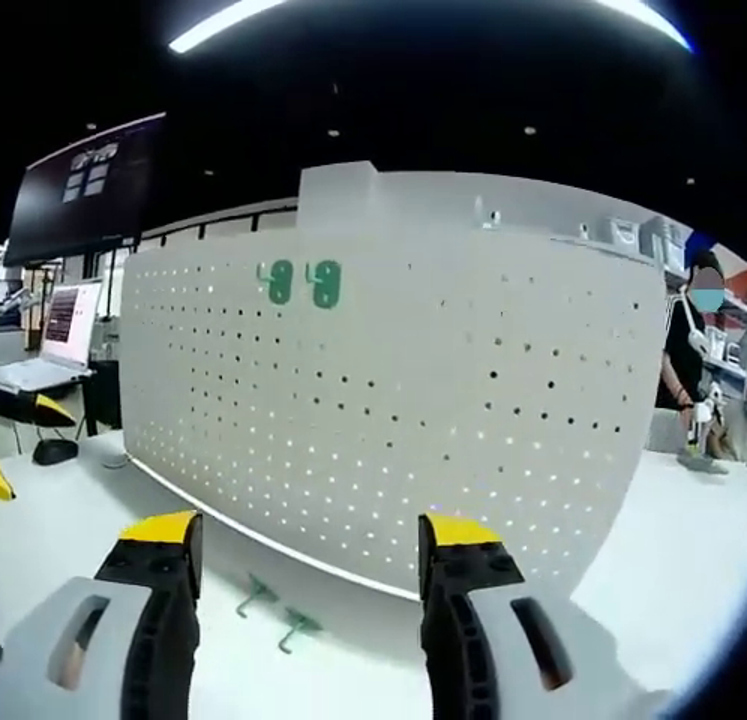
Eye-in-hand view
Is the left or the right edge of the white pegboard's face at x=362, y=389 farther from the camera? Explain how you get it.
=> Normal (right, down, forward): [-0.30, 0.08, -0.95]
Result: Left
